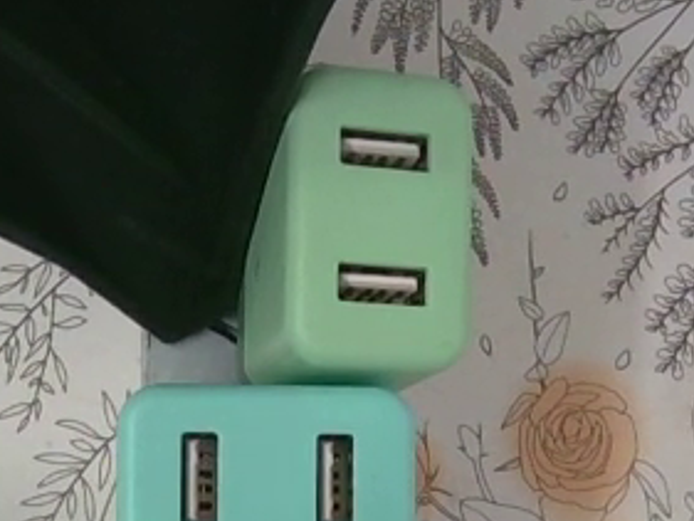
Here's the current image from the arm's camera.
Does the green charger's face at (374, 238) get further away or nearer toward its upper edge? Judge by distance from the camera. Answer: further away
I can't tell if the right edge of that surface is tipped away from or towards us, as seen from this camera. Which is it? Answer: away from us
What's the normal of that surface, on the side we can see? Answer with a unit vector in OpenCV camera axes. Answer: x=0.19, y=-0.23, z=-0.95
